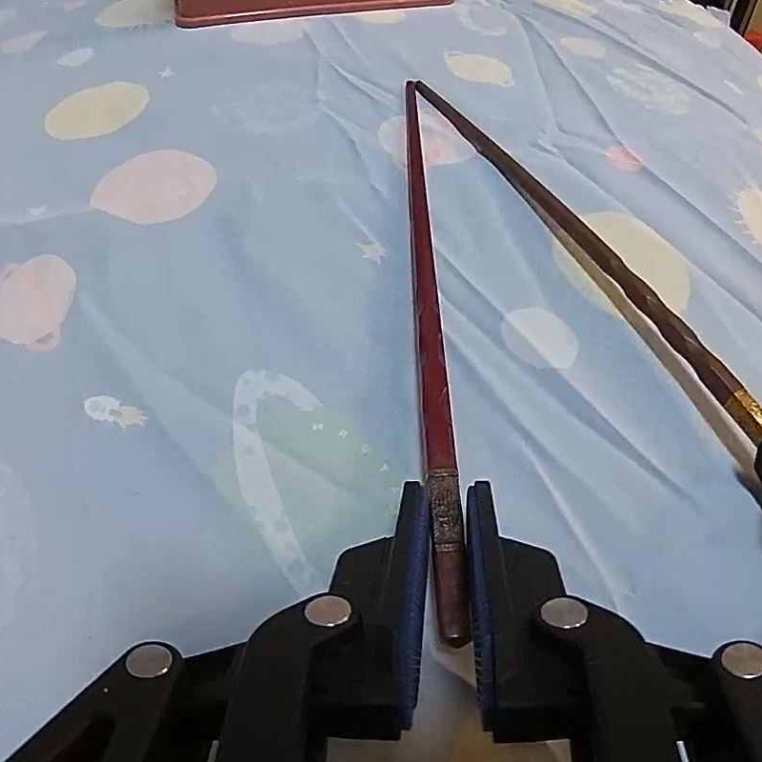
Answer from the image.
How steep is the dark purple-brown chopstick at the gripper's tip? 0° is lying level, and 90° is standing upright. 2 degrees
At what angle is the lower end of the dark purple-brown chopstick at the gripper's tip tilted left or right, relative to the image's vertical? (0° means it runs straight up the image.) Right by 5 degrees
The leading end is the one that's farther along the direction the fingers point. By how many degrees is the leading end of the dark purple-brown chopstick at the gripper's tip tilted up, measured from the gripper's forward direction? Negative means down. 36
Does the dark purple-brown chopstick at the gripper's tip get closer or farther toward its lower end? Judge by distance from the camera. Closer
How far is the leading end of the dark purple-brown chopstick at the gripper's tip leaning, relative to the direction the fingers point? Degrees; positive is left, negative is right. 6
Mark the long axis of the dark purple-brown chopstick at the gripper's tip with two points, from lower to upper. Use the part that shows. (457, 645) and (408, 81)
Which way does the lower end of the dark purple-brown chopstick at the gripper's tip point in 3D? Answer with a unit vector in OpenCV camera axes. (0.02, 0.82, -0.58)
